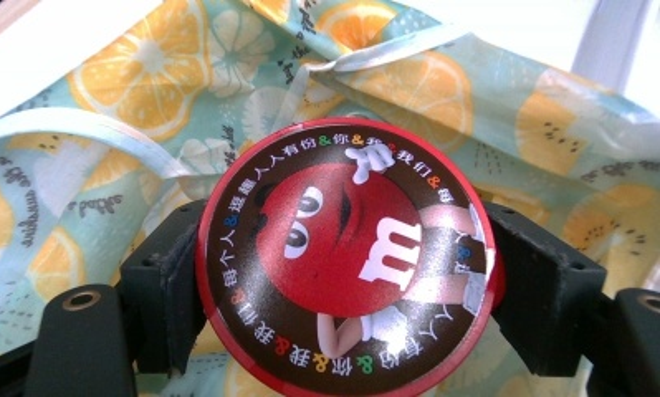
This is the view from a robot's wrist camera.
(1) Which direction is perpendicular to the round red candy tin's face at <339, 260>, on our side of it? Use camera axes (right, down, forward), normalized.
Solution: x=0.02, y=-0.33, z=-0.94
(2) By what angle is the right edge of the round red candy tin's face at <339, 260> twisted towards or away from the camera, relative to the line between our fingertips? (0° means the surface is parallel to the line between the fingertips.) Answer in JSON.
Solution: {"direction": "towards", "degrees": 2}
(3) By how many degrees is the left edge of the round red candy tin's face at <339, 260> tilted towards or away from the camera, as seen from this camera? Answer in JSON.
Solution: {"direction": "towards", "degrees": 3}
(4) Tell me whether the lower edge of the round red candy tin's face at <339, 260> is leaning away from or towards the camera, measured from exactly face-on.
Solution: towards
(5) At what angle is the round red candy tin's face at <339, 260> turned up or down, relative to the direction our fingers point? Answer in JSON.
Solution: {"direction": "up", "degrees": 37}
